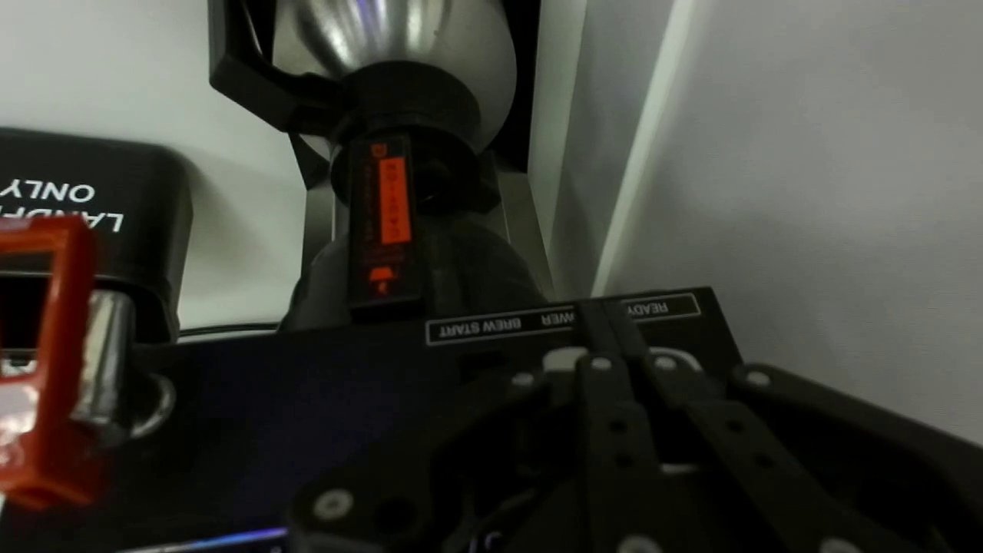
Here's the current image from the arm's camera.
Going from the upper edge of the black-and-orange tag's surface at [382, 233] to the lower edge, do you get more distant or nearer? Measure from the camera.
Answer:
Nearer.
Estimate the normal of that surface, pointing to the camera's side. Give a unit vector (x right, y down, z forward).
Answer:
(-0.06, -0.52, -0.85)
